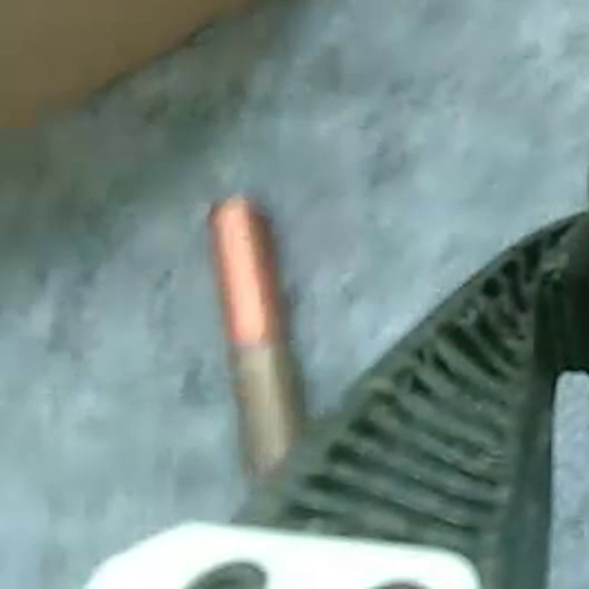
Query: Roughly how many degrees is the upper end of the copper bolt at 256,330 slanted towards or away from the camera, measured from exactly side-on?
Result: Away by 17°
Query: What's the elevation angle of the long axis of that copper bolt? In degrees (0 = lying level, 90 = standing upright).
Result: 4°
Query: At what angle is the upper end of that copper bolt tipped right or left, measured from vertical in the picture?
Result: Left by 10°
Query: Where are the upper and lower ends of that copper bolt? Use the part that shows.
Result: 232,197 and 281,469
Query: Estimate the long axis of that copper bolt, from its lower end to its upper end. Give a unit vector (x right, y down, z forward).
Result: [-0.21, -0.93, 0.31]
